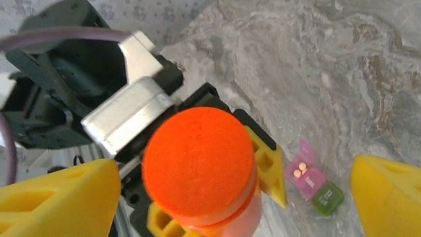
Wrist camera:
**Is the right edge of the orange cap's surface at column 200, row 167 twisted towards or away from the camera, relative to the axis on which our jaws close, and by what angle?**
Towards the camera by 2°

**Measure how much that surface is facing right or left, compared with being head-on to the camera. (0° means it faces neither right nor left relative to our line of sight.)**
Left by 9°

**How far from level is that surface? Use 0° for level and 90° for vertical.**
24°

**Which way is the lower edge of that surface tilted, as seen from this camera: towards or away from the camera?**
Towards the camera

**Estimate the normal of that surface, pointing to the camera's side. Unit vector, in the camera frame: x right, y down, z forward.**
[-0.12, -0.42, -0.90]

